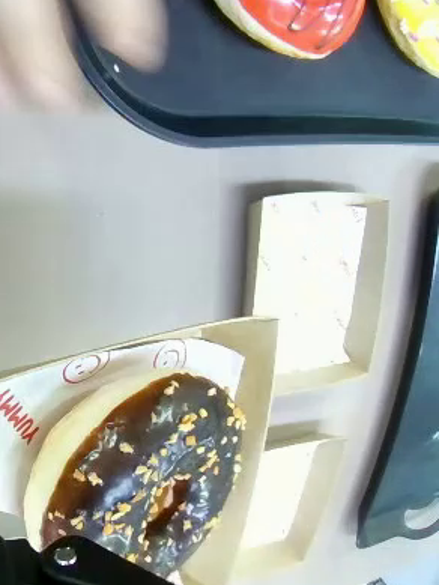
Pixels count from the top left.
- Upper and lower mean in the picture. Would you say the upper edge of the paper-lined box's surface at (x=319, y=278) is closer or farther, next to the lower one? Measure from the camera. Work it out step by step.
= Normal (right, down, forward): [0.47, 0.24, -0.85]
Result: closer
